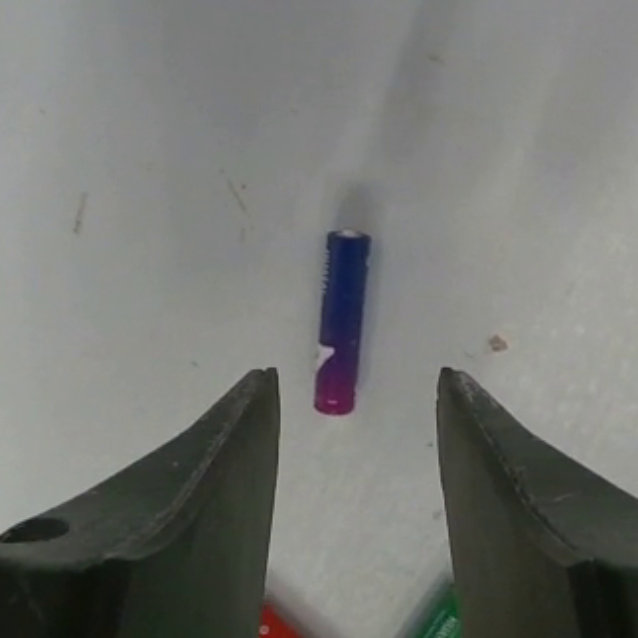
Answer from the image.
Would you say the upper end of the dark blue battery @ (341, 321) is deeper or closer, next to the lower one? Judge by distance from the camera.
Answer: closer
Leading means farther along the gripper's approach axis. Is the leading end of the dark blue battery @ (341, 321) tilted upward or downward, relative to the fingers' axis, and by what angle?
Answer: 52° upward
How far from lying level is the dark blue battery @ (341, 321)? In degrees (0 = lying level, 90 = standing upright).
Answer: 1°
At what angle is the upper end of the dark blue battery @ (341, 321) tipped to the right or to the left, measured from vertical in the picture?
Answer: 5° to the right
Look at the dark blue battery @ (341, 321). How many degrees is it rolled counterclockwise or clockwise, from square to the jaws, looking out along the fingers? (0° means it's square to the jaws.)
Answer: 7° clockwise
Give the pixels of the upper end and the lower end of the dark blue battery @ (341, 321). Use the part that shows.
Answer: (349, 229) and (333, 414)
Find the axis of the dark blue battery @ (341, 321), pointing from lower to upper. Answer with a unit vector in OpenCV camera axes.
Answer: [0.08, -0.97, -0.25]
